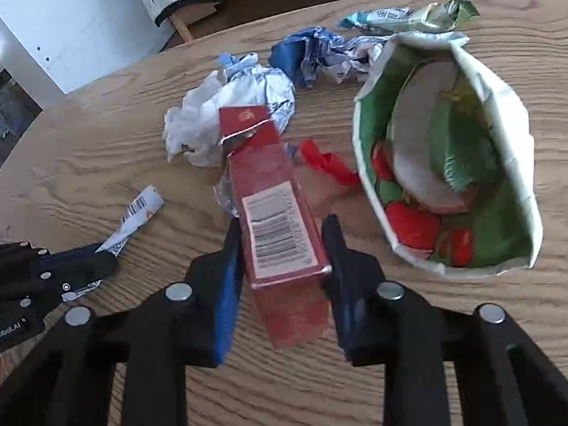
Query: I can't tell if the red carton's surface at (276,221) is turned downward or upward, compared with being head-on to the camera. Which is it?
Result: up
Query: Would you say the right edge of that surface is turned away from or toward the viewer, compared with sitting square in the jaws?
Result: toward
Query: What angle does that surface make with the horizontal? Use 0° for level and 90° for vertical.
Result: 15°
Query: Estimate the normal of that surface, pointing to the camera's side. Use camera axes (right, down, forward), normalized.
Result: [-0.22, -0.64, -0.74]
